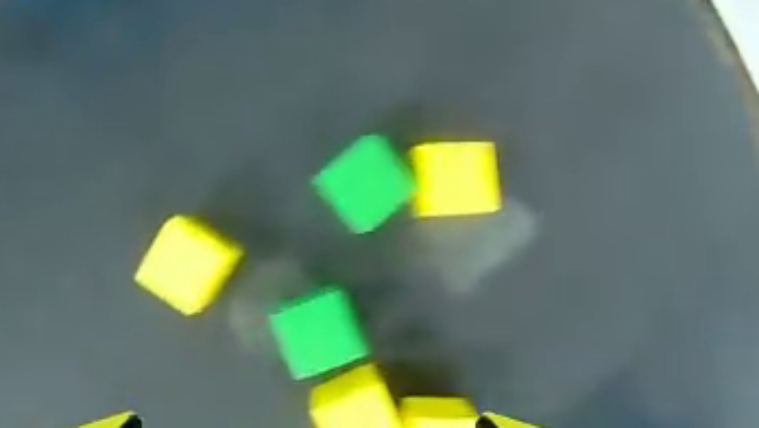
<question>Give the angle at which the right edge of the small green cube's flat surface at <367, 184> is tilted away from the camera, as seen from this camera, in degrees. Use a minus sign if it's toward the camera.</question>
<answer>-1</answer>
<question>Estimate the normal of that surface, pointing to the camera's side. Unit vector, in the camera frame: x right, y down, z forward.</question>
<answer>x=0.00, y=0.04, z=-1.00</answer>
